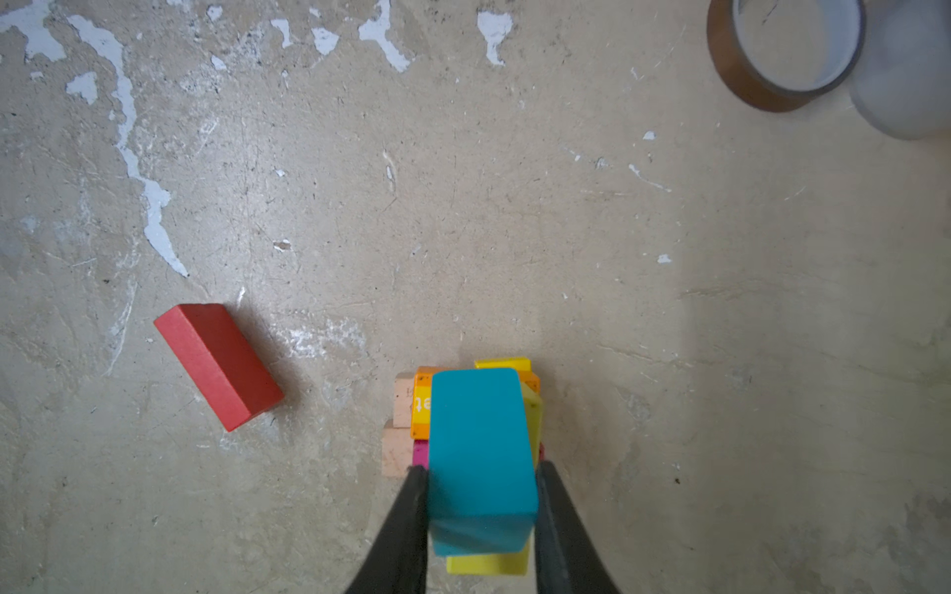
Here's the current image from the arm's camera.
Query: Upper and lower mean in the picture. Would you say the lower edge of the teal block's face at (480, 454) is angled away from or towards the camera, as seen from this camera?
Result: towards the camera
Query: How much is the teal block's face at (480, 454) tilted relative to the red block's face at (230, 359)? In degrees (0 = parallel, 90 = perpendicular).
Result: 68 degrees
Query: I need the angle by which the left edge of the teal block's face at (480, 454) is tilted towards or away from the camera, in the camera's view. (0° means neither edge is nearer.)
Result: away from the camera by 1 degree
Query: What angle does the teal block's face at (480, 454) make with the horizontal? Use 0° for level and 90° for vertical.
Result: 42 degrees
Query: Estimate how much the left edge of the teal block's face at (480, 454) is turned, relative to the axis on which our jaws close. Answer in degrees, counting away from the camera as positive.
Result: 2
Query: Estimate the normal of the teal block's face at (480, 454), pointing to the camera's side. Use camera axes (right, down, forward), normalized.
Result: (-0.02, -0.67, -0.74)
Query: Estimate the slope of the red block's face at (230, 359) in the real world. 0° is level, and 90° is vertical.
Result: 84 degrees
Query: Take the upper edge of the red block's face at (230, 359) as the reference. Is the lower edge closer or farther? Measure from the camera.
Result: closer
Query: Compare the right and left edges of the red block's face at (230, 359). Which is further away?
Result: the right edge
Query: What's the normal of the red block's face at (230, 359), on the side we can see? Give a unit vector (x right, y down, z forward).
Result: (0.83, -0.55, -0.03)
